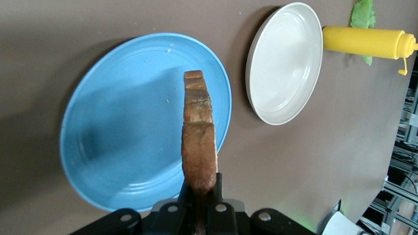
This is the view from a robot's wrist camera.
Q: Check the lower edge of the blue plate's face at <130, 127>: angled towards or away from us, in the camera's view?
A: Away.
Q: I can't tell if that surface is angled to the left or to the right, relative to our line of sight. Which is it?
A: Right.
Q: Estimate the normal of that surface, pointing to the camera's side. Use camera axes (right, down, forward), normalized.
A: x=0.65, y=0.28, z=-0.71
